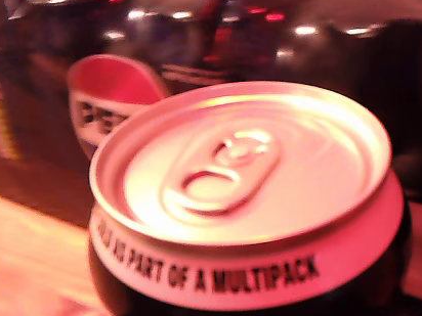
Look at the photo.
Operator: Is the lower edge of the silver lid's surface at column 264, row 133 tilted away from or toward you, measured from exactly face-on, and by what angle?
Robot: toward me by 55 degrees
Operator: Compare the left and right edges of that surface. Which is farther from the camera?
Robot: the left edge
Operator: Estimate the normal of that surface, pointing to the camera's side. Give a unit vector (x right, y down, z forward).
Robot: x=-0.18, y=-0.78, z=-0.59
